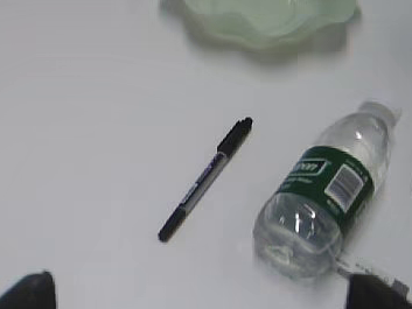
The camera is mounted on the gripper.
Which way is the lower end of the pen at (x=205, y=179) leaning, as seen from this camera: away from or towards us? towards
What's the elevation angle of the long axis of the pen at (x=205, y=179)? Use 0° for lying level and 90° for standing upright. 1 degree
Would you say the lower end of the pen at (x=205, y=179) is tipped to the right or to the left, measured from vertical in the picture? left
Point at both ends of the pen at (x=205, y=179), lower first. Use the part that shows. (x=160, y=240) and (x=250, y=117)
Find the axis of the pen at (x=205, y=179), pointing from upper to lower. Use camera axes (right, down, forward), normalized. x=-0.49, y=0.66, z=-0.57
